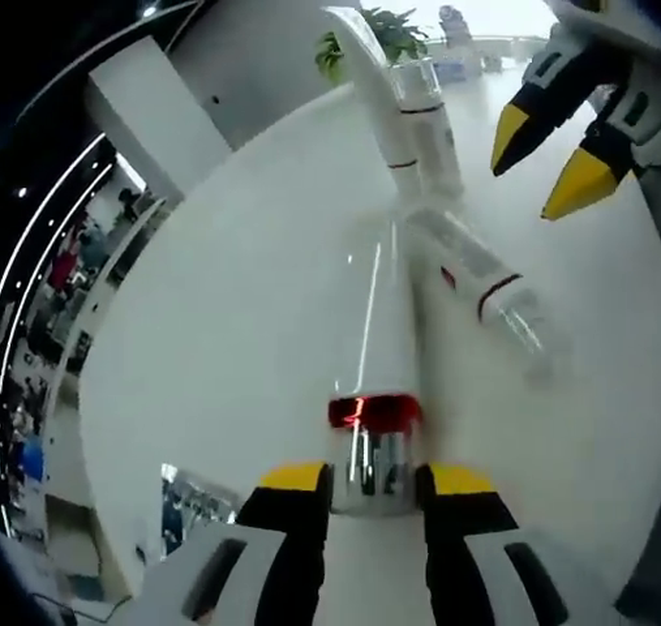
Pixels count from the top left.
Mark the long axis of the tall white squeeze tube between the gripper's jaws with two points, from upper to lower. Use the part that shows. (379, 215) and (370, 516)
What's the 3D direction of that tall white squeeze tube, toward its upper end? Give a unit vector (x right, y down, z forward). x=0.11, y=-0.82, z=0.57
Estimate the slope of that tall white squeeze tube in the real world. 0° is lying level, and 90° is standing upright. 2 degrees.
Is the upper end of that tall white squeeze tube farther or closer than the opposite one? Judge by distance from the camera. Farther.
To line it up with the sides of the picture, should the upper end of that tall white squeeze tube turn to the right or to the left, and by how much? Turn it left by 2 degrees.
